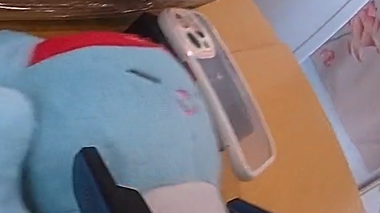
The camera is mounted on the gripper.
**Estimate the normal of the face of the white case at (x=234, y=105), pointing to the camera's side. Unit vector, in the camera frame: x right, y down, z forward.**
(0.72, -0.40, -0.57)

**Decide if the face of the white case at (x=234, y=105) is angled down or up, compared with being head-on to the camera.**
up

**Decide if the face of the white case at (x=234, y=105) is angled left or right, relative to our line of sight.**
right

